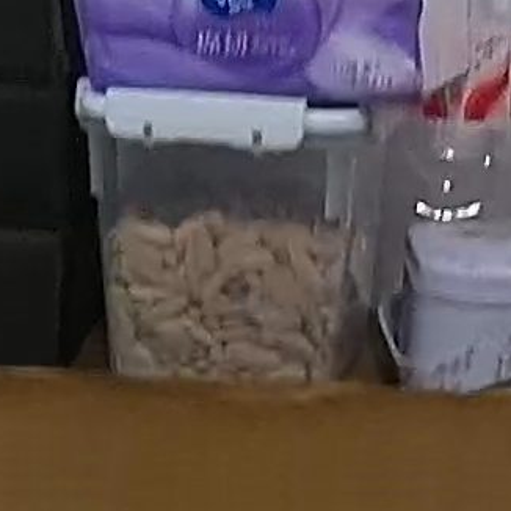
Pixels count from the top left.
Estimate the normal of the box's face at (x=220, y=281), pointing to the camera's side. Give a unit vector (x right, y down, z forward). x=-0.23, y=0.30, z=-0.93
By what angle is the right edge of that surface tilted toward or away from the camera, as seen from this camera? toward the camera by 16 degrees
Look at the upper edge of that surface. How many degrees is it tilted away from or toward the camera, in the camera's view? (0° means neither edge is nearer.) toward the camera by 20 degrees
